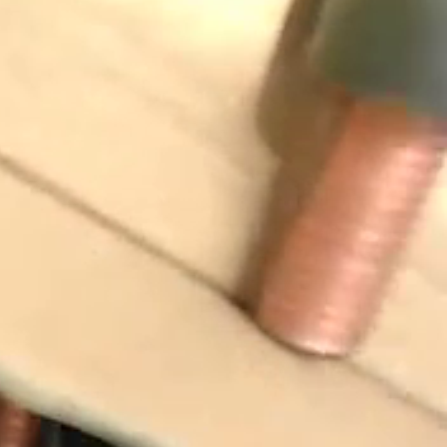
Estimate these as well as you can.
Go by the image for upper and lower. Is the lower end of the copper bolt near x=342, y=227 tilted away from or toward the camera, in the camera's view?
away from the camera
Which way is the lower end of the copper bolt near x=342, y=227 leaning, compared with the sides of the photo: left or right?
left
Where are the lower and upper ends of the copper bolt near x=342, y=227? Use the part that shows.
x=300, y=350 and x=384, y=100
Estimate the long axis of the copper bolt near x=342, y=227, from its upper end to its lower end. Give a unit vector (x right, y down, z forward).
(-0.27, 0.94, 0.21)
